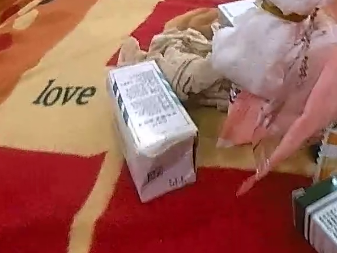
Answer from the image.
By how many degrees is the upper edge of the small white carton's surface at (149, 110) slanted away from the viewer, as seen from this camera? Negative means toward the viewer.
55

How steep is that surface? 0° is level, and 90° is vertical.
3°

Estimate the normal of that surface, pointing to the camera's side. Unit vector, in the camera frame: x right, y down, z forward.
(-0.08, -0.79, -0.61)

